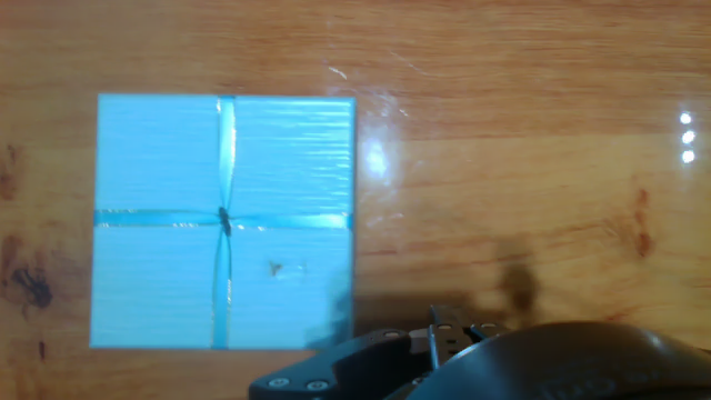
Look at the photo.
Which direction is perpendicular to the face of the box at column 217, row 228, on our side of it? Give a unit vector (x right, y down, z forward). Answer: x=0.00, y=-0.03, z=-1.00
